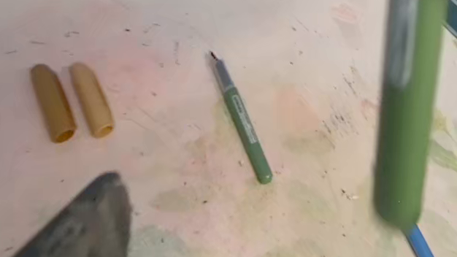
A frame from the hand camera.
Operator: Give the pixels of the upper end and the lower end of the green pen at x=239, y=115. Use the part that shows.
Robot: x=212, y=51 and x=268, y=182
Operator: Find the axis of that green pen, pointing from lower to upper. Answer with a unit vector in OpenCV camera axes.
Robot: [-0.39, -0.80, 0.45]
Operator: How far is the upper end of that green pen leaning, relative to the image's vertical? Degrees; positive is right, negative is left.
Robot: -23
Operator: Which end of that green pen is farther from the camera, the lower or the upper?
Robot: The upper end
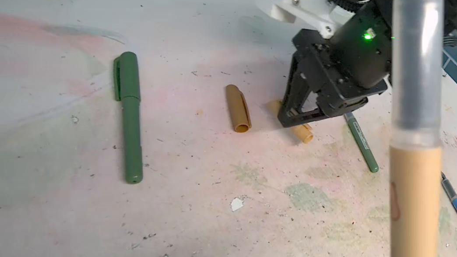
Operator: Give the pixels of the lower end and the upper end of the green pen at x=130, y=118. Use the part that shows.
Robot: x=135, y=183 and x=124, y=51
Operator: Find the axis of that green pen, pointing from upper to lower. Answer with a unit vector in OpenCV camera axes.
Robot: [0.17, 0.76, -0.63]
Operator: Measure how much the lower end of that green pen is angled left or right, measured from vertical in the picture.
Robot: 5° right
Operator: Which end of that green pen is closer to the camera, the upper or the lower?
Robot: The lower end
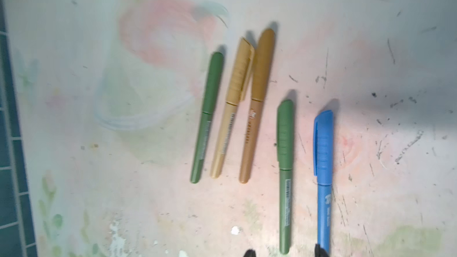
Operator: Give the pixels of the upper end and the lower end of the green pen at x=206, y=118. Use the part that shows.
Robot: x=218, y=52 and x=194, y=183
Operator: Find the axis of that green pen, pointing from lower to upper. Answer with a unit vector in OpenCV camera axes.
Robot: [0.22, -0.95, -0.23]
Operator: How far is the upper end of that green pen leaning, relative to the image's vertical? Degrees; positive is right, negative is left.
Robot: 10
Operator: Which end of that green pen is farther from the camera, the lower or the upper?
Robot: The lower end
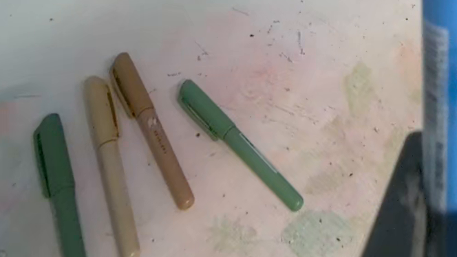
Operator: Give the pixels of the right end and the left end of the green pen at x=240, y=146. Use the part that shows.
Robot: x=302, y=206 and x=178, y=86
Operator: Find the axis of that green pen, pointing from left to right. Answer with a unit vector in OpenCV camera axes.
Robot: [0.70, 0.64, -0.32]
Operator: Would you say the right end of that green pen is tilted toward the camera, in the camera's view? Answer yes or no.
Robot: Yes
